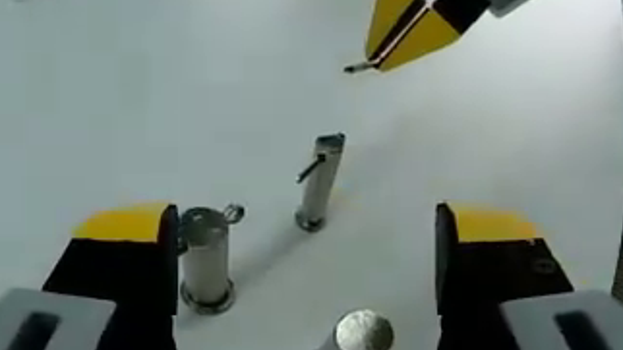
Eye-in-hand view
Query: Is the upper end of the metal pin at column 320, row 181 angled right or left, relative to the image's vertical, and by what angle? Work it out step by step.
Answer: Ends: upper column 333, row 131; lower column 306, row 231
Result: 15 degrees right
